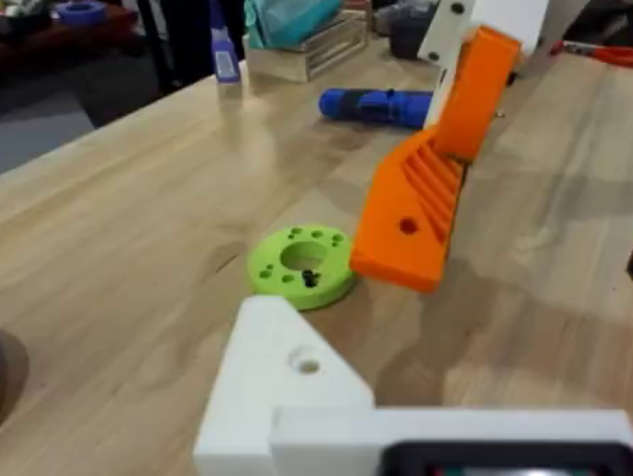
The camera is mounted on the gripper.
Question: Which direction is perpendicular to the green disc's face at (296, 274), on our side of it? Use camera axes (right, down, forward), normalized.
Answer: x=-0.10, y=-0.78, z=-0.62

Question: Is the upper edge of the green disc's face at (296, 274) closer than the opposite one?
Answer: No

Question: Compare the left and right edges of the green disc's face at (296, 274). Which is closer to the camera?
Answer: The right edge

